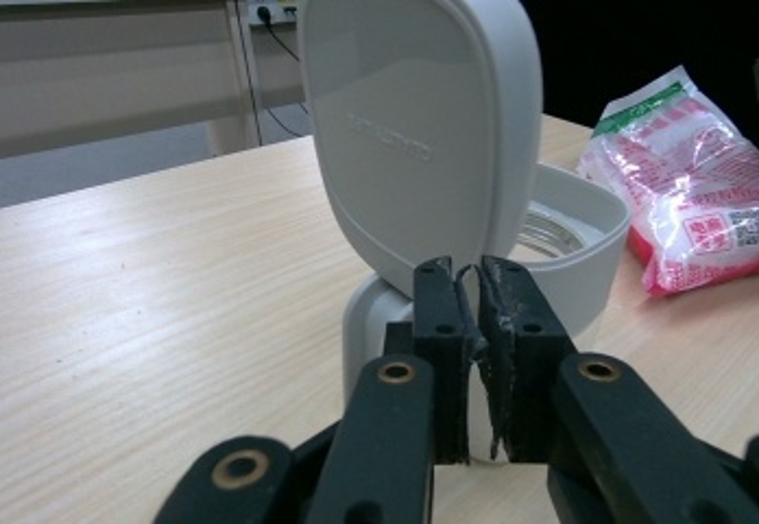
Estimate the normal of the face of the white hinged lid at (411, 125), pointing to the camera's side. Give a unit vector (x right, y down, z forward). (-0.78, 0.41, -0.48)
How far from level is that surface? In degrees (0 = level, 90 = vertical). 87 deg
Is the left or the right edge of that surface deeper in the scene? Left
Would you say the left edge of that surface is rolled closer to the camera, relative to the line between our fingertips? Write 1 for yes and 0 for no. 0
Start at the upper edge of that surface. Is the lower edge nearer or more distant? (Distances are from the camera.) More distant
